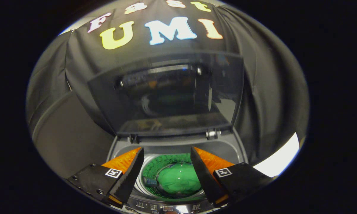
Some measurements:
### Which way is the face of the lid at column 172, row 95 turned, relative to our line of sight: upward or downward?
Down.

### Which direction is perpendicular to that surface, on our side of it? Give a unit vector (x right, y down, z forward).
(0.03, 0.51, -0.86)

